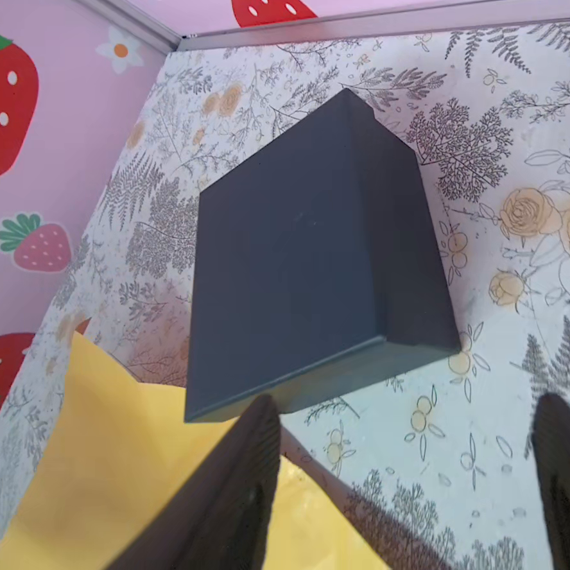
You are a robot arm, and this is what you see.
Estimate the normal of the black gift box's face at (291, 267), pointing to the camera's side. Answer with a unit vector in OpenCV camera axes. [-0.74, -0.20, -0.65]
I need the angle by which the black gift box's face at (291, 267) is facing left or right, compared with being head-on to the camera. 48 deg left
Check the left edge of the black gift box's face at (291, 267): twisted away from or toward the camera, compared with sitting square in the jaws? Away from the camera
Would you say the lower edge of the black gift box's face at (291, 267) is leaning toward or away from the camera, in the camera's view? Toward the camera
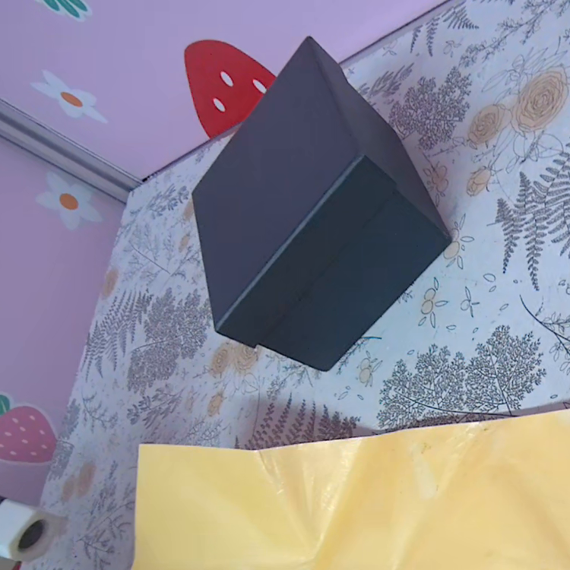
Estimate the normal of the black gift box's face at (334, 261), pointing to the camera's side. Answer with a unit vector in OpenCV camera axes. [0.15, 0.62, -0.77]
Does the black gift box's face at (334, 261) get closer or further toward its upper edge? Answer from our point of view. Closer
